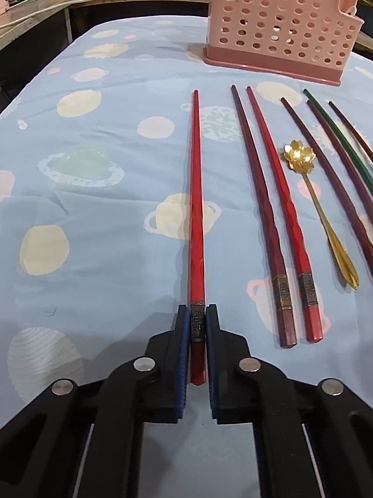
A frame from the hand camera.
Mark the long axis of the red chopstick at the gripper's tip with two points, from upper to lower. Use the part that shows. column 195, row 90 and column 197, row 385
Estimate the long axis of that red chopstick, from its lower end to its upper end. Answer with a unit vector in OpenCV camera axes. x=0.01, y=-0.87, z=0.49
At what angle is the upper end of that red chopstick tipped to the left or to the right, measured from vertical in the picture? 0 deg.
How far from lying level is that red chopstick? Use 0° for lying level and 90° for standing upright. 3 deg.
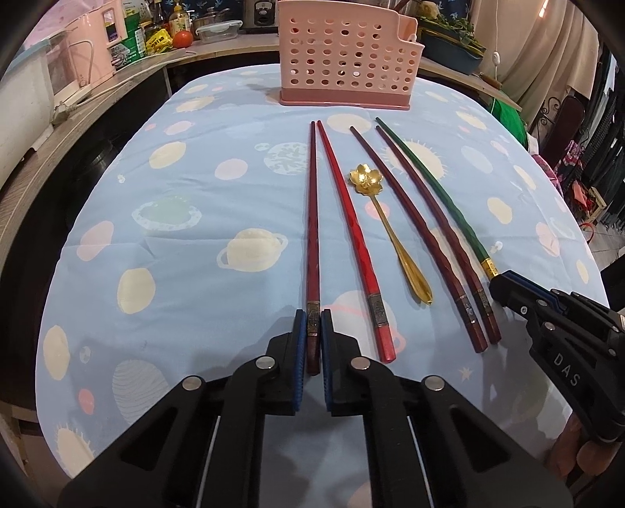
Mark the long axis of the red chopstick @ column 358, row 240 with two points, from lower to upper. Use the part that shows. column 388, row 362 and column 318, row 120
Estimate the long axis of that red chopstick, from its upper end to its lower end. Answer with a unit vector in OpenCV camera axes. x=0.14, y=0.85, z=-0.51
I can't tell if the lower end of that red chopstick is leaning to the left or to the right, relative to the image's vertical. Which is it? Right.
